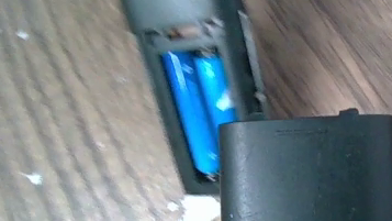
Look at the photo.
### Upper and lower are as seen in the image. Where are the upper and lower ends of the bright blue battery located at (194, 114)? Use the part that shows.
(176, 50) and (211, 174)

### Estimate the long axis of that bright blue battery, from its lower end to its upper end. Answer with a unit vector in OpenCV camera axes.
[-0.25, -0.96, -0.14]

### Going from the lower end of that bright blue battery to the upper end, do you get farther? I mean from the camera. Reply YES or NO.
NO

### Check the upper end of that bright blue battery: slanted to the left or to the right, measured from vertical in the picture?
left

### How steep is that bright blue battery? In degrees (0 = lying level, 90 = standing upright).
29°

